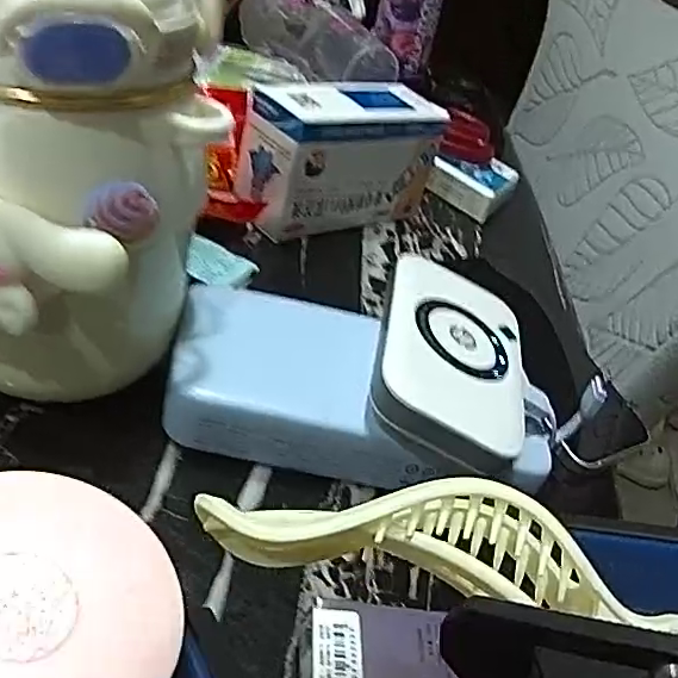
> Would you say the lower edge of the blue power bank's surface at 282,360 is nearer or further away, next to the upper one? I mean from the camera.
Nearer.
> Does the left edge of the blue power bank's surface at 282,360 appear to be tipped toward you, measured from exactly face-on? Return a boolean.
True
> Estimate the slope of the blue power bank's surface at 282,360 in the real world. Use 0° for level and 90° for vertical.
1°.
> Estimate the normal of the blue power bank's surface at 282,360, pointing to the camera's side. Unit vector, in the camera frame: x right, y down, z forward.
x=0.30, y=-0.75, z=-0.59
